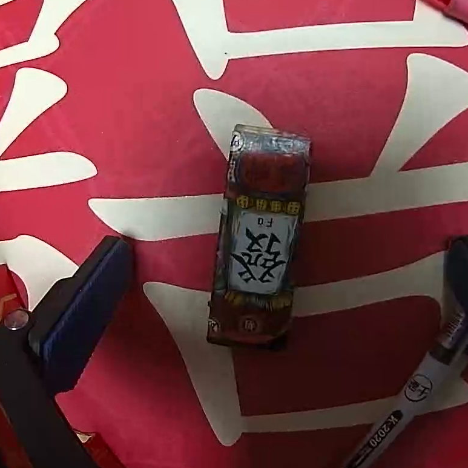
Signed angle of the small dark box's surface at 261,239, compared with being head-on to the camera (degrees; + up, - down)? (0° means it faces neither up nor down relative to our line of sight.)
-10

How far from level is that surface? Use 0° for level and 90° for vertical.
2°

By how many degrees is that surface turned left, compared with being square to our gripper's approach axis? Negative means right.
-1

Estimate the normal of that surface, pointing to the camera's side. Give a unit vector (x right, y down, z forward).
[-0.12, 0.16, -0.98]

